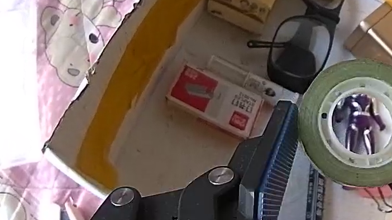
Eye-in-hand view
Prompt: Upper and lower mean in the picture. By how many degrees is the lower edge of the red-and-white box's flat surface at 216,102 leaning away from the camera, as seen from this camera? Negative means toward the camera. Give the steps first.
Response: Normal (right, down, forward): (0.06, -0.31, -0.95)
Result: -20

